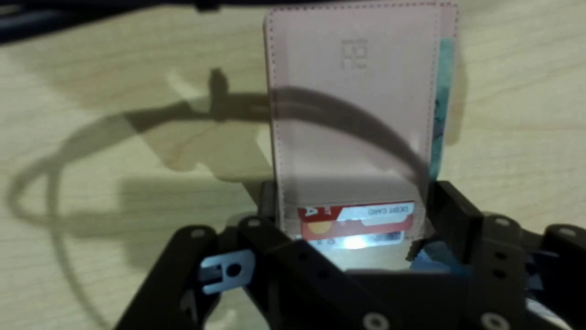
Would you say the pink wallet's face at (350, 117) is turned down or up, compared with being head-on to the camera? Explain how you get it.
Normal (right, down, forward): x=0.06, y=0.33, z=-0.94
Result: Down
